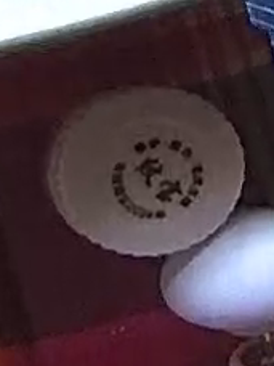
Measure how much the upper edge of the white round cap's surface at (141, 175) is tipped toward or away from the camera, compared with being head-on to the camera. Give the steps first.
Normal (right, down, forward): x=0.22, y=0.09, z=-0.97
Result: 5° toward
